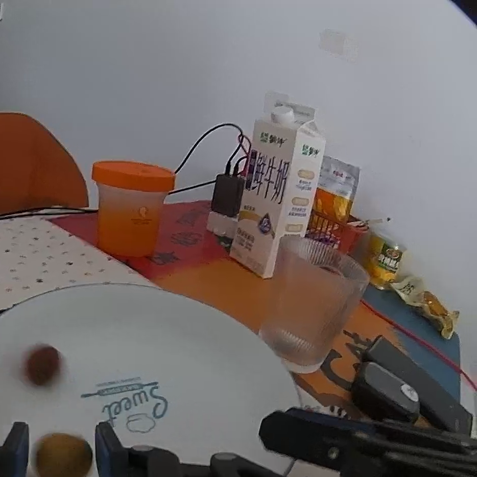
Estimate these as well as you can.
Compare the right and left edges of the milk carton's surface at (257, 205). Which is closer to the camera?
right
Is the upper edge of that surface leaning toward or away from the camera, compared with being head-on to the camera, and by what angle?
0°
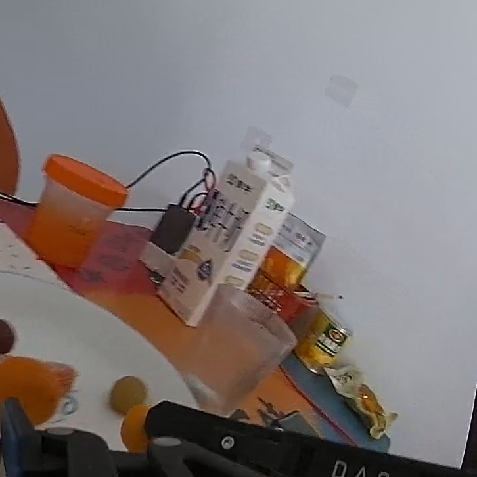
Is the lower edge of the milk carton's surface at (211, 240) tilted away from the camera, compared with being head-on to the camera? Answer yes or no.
no
